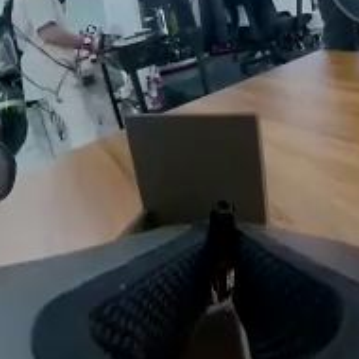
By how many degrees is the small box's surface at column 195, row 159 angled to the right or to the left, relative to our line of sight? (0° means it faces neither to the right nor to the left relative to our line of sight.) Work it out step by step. Normal (right, down, forward): x=-0.46, y=0.50, z=-0.74
Result: 27° to the left.
